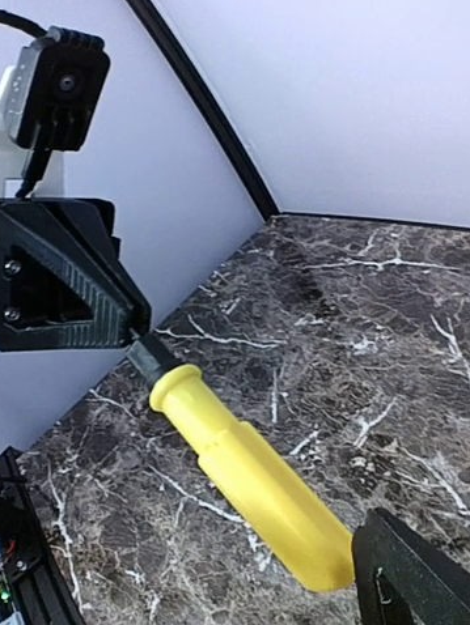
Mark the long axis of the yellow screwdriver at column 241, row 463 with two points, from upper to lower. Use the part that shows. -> column 137, row 340 and column 349, row 584
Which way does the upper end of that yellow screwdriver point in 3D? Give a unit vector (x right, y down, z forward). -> x=-0.65, y=-0.62, z=0.44
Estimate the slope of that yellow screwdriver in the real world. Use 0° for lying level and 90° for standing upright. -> 30 degrees
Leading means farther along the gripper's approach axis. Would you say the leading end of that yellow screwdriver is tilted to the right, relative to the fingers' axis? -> no
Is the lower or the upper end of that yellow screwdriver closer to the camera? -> lower
